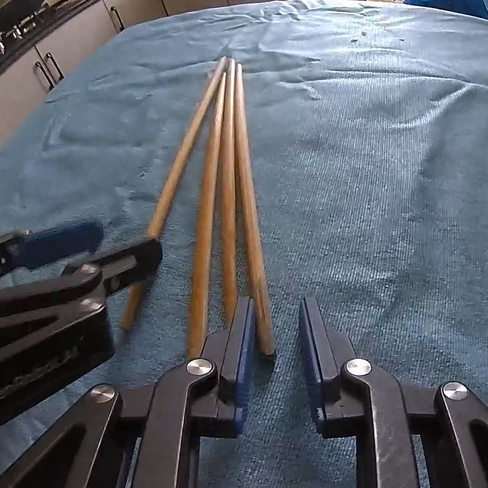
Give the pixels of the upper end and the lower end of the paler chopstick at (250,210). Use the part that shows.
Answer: (235,64) and (268,356)
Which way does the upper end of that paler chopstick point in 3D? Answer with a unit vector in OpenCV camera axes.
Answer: (-0.08, -0.84, 0.53)
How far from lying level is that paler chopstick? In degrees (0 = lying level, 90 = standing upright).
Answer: 1 deg
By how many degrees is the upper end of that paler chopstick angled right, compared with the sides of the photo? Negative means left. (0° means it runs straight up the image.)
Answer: -7
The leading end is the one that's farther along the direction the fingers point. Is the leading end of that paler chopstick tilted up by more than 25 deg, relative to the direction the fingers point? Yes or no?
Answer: Yes
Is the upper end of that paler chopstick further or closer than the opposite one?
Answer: Further
